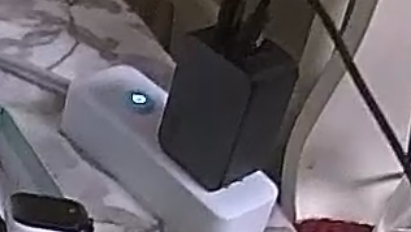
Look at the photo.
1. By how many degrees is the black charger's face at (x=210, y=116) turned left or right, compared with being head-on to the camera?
40 degrees left.
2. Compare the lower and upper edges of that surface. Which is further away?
The lower edge.
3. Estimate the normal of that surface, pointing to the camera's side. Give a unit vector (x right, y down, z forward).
(-0.62, 0.29, -0.73)
